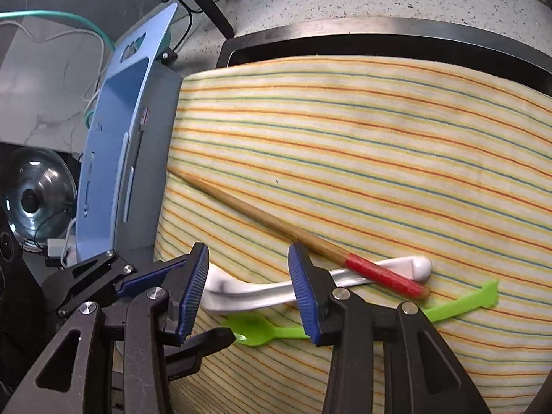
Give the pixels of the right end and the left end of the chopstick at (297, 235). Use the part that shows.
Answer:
(427, 297) and (167, 166)
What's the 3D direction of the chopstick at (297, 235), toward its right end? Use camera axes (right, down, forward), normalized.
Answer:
x=0.78, y=0.36, z=-0.51
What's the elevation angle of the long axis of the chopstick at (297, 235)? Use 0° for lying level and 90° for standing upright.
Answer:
3°
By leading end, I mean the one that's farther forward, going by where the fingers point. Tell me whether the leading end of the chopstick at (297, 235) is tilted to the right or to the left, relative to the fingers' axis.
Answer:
left
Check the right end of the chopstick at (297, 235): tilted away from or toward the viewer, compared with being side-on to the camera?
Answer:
toward
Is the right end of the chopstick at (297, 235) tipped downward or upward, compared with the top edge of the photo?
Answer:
down
